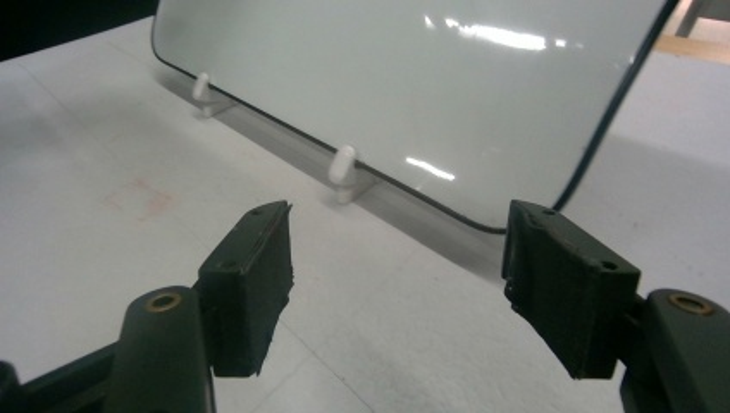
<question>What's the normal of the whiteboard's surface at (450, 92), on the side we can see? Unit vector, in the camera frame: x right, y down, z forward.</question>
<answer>(-0.56, -0.01, -0.83)</answer>
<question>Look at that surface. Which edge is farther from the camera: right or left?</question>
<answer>left</answer>
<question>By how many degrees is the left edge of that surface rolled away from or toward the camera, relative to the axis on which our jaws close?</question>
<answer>35 degrees away</answer>
